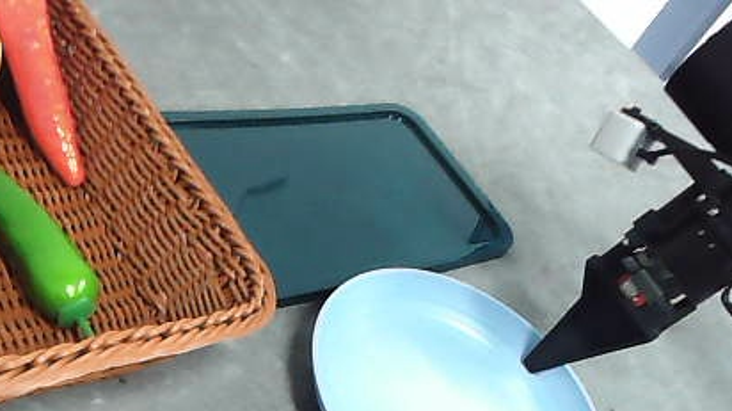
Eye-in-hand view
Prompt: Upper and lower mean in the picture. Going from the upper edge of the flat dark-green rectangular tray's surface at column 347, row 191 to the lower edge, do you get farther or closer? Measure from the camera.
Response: closer

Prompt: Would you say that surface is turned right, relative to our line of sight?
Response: yep

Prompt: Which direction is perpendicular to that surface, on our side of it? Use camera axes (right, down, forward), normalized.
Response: (0.46, -0.71, -0.54)

